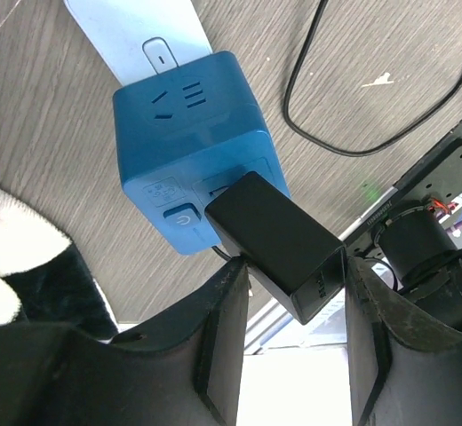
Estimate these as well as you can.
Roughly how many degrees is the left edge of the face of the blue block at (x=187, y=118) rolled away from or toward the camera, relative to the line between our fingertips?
Away by 9°
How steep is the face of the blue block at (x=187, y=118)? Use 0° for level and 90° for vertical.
88°
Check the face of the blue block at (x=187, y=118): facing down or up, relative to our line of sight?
Up
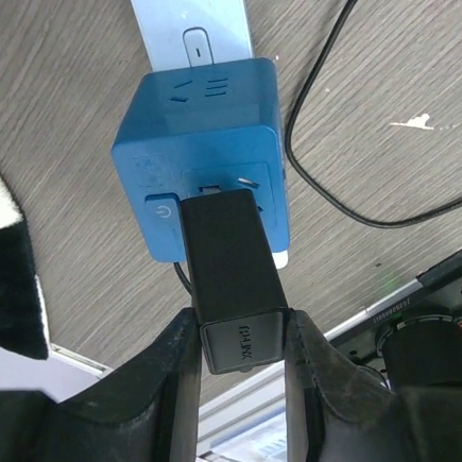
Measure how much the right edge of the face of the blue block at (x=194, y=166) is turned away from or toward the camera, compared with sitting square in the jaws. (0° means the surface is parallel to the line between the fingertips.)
Toward by 1°
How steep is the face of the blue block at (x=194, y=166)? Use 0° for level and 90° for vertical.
2°
